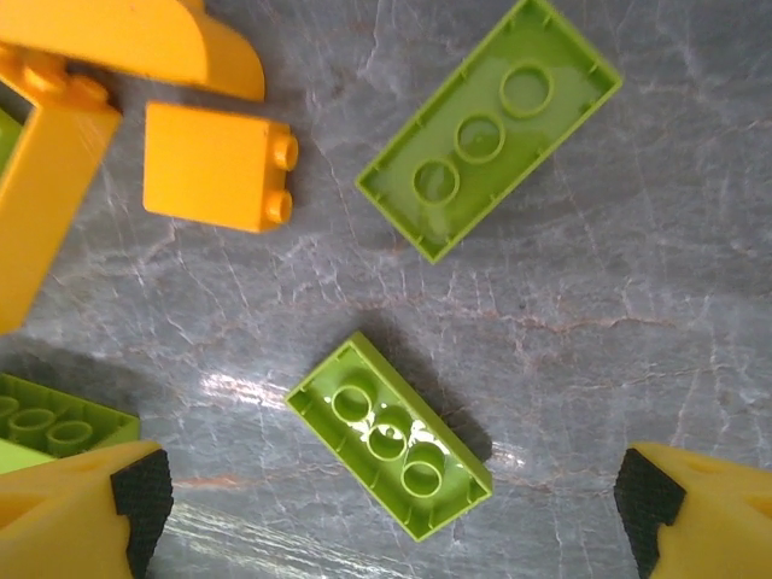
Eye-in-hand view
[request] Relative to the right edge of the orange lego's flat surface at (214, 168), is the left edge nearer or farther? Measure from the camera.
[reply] Farther
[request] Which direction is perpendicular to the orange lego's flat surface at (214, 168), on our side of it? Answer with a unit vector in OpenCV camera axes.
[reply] (-0.20, 0.24, -0.95)
